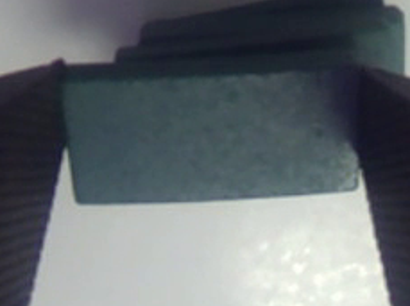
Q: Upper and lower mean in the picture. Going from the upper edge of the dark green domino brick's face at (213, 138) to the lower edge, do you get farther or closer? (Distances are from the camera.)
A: farther
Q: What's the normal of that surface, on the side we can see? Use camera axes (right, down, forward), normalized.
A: x=0.00, y=0.53, z=-0.85
